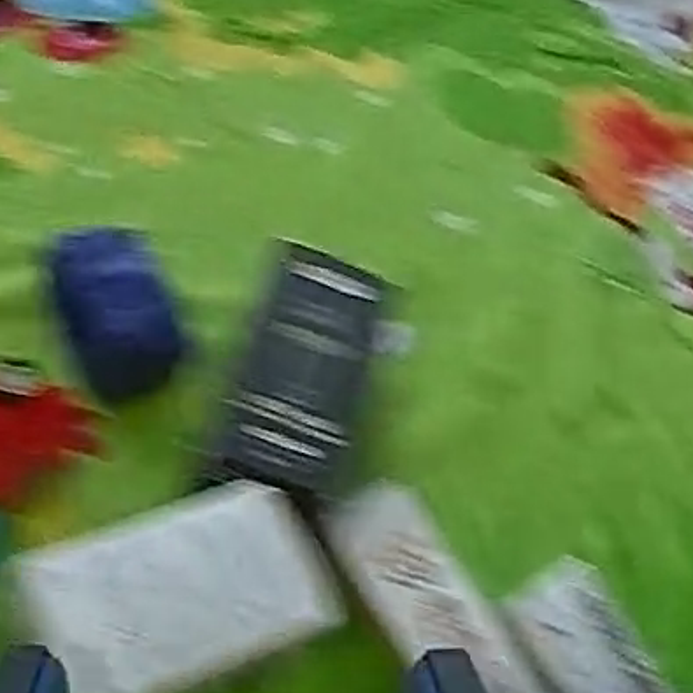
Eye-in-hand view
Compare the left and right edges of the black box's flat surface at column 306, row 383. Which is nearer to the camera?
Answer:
left
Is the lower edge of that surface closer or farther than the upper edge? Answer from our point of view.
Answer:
closer
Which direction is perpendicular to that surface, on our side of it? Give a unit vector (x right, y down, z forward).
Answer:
x=0.34, y=-0.57, z=-0.75
